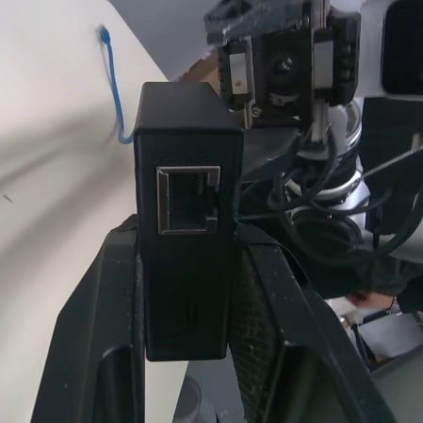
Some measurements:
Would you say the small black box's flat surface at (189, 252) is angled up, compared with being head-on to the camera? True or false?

False

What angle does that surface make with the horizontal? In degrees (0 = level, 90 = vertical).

82°

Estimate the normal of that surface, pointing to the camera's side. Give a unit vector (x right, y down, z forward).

(0.03, 0.38, -0.93)

